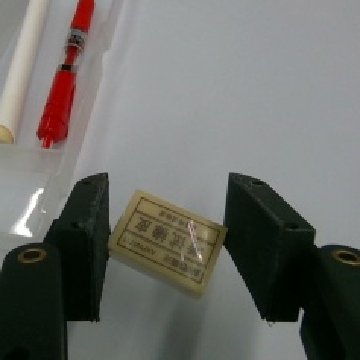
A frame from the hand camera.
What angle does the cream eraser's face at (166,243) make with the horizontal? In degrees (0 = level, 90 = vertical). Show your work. Normal (right, down, forward): x=0.06, y=-0.40, z=-0.91
Up: x=0.08, y=-0.50, z=-0.86
Result: 7°
